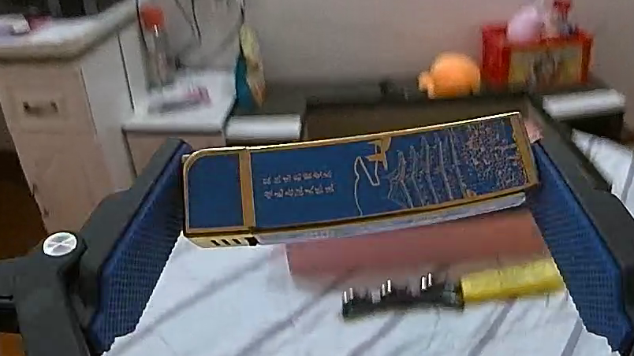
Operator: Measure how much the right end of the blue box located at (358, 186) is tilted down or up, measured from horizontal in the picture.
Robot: 8 degrees up
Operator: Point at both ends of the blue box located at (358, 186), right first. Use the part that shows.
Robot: (532, 153) and (181, 204)
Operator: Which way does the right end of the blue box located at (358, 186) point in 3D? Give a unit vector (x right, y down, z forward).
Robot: x=0.99, y=-0.13, z=0.00
